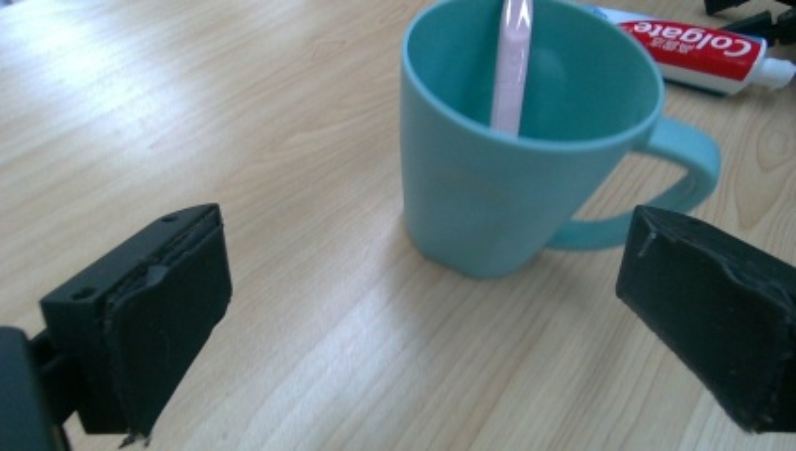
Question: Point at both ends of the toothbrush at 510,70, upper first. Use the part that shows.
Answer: 518,0 and 503,133

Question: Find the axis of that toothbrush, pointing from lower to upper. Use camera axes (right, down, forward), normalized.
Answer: [0.07, -0.98, -0.20]

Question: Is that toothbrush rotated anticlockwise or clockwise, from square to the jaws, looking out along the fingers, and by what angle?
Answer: Clockwise by 4 deg.

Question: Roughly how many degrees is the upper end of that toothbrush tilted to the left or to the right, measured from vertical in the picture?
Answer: Right by 6 deg.

